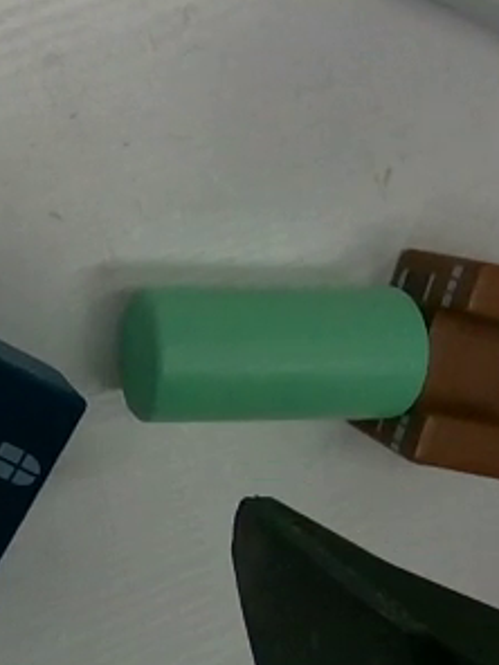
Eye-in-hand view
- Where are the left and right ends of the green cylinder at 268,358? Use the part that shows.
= 122,361 and 428,355
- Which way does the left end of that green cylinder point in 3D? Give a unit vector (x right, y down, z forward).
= [-0.92, 0.00, -0.40]
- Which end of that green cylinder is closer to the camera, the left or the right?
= the left end
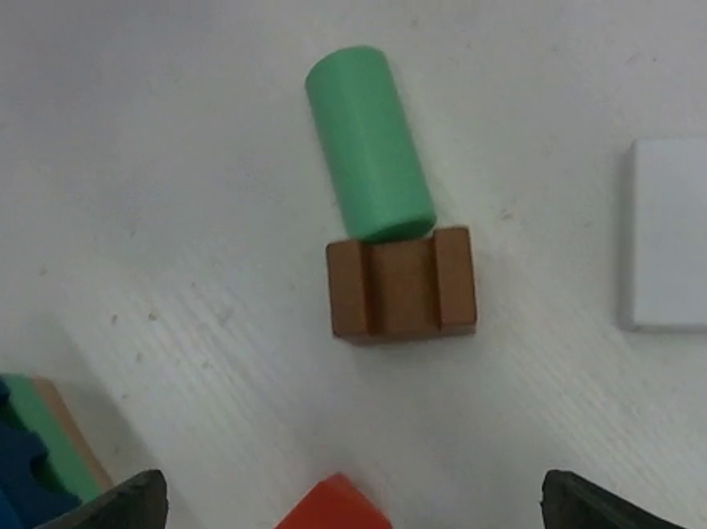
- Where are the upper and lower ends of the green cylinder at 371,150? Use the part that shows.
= 344,48 and 396,244
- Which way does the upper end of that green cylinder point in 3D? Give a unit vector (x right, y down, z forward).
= [-0.24, -0.93, 0.28]
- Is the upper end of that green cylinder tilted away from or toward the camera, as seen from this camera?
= away from the camera
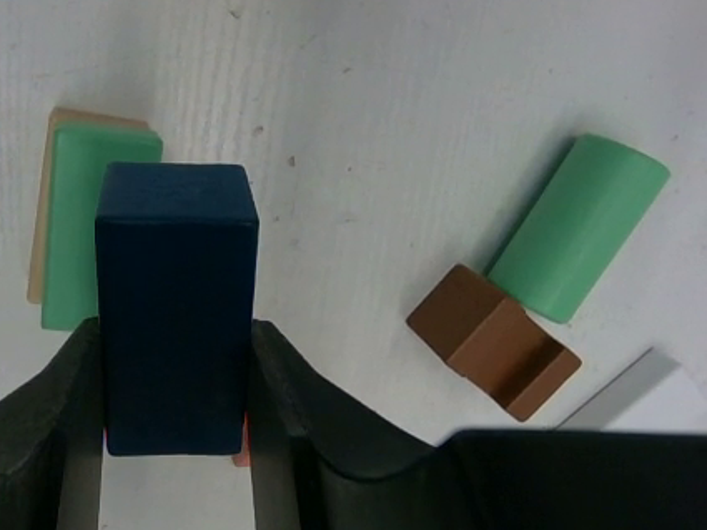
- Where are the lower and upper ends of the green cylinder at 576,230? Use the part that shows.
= 523,305 and 633,149
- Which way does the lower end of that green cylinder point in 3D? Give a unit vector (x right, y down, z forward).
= [-0.52, 0.84, 0.14]
